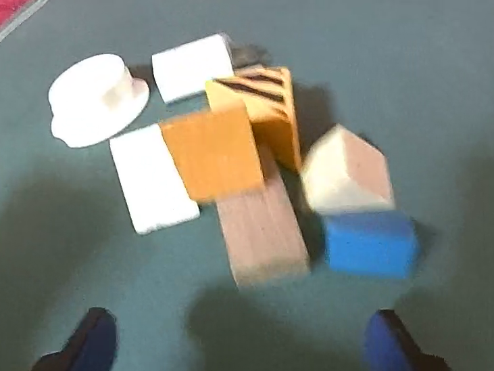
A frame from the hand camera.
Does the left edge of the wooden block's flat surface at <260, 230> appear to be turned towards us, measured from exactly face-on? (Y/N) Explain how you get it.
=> Normal (right, down, forward): [-0.18, -0.61, -0.78]
Result: N
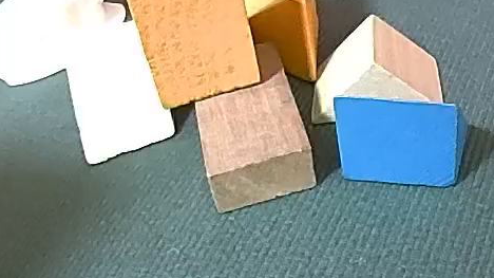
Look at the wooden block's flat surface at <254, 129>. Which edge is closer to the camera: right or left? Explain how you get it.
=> Normal (right, down, forward): [-0.23, -0.75, -0.62]
Result: the right edge
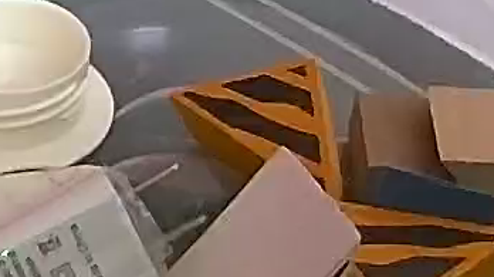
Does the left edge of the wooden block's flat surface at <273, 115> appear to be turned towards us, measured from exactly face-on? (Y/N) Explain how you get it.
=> Normal (right, down, forward): [-0.22, -0.41, -0.88]
Result: N
